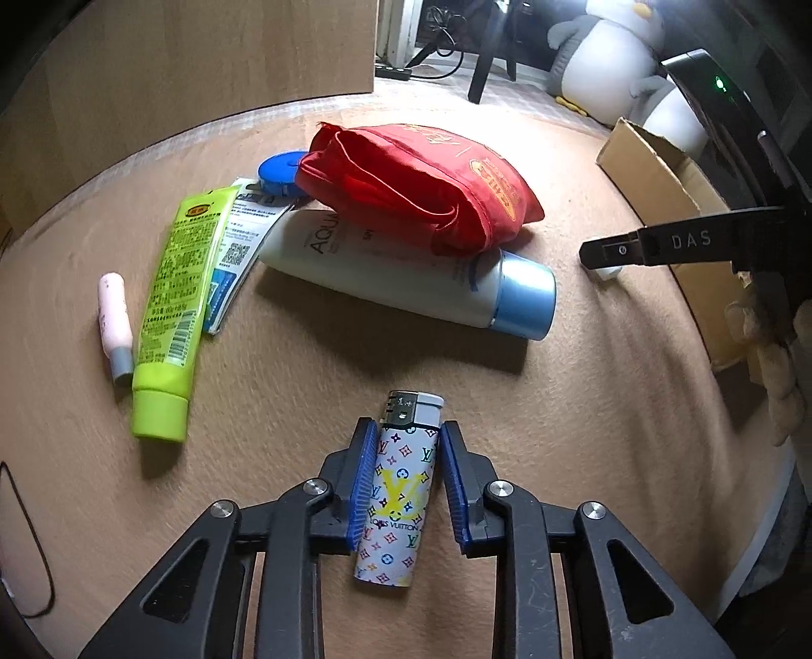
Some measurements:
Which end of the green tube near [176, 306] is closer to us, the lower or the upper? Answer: The lower end.
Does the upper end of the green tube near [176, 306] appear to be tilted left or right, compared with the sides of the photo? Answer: Right.
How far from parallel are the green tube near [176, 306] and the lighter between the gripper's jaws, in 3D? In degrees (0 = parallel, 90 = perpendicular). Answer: 20 degrees.
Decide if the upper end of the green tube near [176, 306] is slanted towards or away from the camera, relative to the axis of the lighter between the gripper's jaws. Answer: Away from the camera.
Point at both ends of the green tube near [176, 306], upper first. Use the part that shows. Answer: [215, 178] and [163, 440]
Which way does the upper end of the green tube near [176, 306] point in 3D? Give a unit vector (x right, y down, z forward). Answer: (-0.18, -0.88, 0.43)
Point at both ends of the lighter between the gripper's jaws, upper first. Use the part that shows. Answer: [417, 391] and [381, 584]
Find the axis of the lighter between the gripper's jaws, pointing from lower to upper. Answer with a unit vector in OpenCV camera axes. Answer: (0.18, -0.88, 0.43)
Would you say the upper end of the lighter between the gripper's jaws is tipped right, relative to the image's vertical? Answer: Yep.
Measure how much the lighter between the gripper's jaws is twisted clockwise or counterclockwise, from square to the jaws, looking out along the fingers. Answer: Clockwise by 13 degrees.
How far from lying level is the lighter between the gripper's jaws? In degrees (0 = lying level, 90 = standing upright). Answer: 0 degrees.
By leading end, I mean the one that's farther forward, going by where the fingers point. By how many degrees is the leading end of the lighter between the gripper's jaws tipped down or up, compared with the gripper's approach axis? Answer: Up by 52 degrees.
